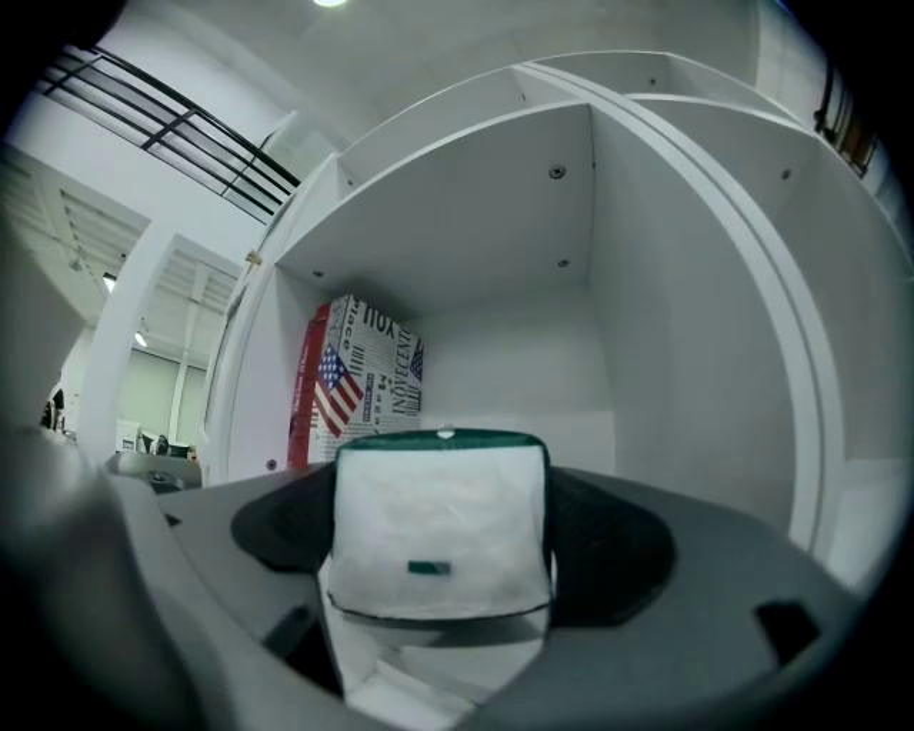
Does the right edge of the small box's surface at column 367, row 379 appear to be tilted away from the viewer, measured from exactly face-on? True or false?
True.
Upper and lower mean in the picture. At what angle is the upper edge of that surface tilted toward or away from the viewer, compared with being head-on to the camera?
7° away.
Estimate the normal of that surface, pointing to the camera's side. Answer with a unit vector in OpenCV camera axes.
x=0.90, y=-0.13, z=-0.42
